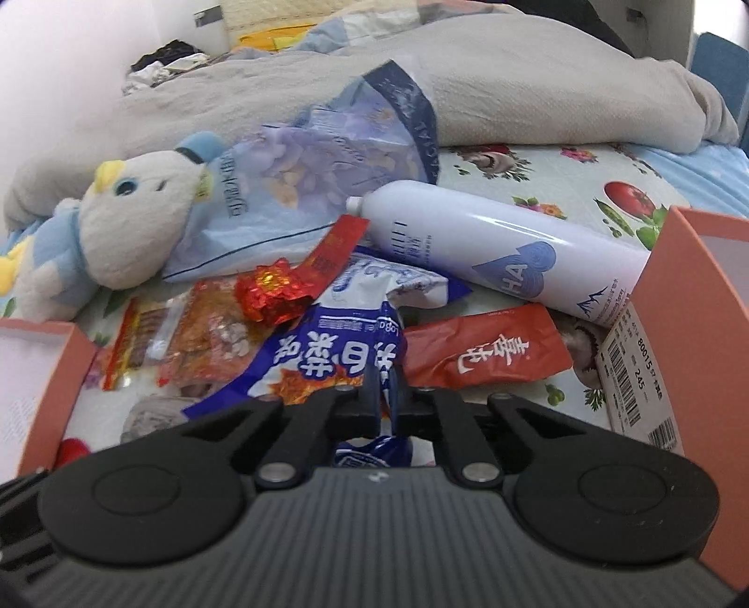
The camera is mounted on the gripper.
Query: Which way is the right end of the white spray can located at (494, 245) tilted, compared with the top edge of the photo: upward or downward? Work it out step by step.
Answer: Ends: right (636, 298); left (347, 202)
Result: Down.
